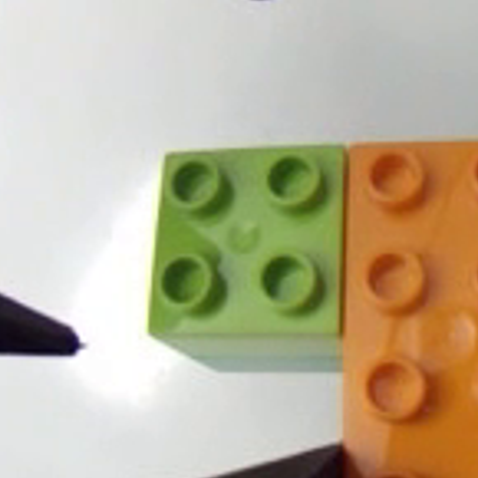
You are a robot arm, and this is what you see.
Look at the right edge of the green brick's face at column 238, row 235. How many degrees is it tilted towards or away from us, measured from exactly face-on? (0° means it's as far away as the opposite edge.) Towards by 17°.
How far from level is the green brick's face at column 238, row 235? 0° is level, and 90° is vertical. 9°.
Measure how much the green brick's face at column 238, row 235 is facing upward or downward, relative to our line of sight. Up by 20°.
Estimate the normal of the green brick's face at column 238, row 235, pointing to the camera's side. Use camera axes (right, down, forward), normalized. [-0.28, -0.32, -0.90]
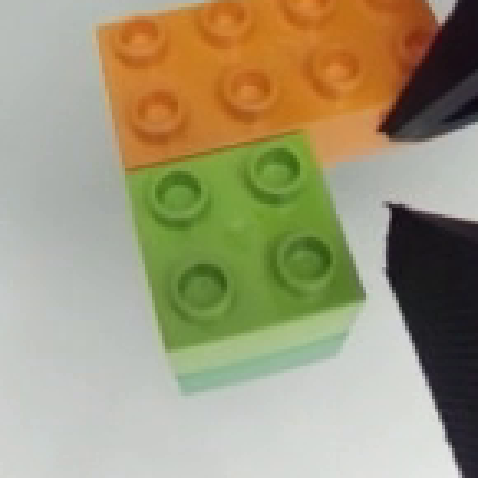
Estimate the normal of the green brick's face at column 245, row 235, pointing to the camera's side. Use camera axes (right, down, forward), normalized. [0.00, -0.37, -0.93]
